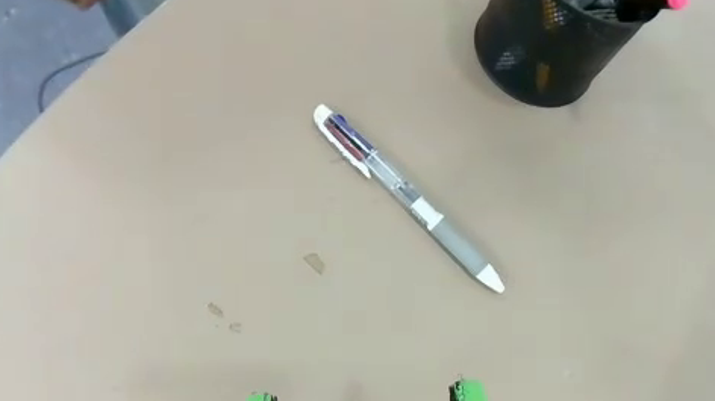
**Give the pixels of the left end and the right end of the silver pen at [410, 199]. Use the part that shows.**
[315, 110] and [503, 290]

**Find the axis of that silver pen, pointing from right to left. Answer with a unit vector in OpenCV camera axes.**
(-0.72, -0.68, 0.13)

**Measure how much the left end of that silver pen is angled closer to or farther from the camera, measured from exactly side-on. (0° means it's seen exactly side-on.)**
4° farther from the camera.

